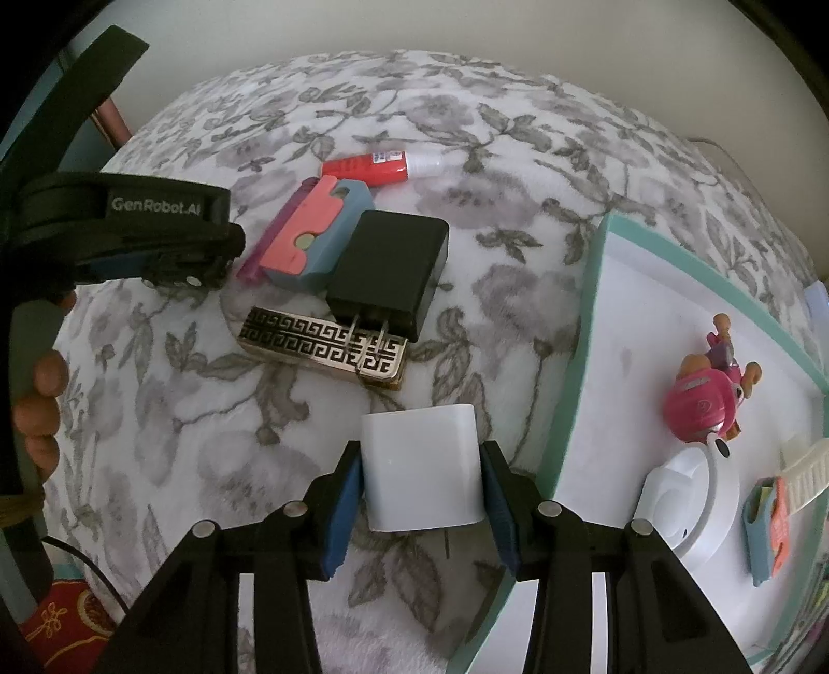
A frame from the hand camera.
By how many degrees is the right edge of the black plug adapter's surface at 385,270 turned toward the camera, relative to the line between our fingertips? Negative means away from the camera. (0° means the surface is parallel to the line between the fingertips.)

2

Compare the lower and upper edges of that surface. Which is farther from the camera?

upper

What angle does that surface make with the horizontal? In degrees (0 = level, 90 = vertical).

2°

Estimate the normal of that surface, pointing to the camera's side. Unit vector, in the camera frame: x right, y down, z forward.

x=-0.04, y=-0.38, z=-0.93

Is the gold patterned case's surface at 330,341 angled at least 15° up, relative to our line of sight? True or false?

true

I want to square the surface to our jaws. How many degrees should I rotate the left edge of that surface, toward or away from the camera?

turn it toward the camera by 3°

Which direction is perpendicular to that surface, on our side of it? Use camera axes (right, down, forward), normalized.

x=-0.06, y=-0.39, z=-0.92

